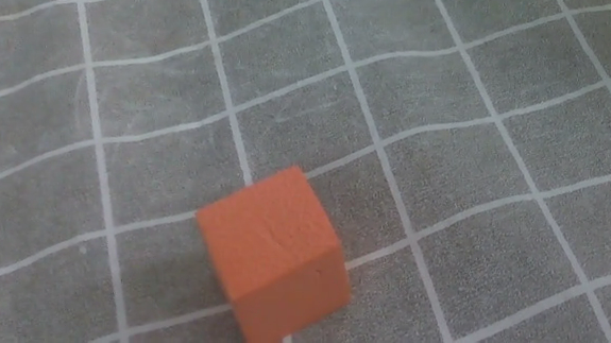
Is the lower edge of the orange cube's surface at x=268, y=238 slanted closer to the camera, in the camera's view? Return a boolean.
true
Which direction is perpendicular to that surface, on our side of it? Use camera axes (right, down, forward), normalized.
x=-0.12, y=-0.56, z=-0.82
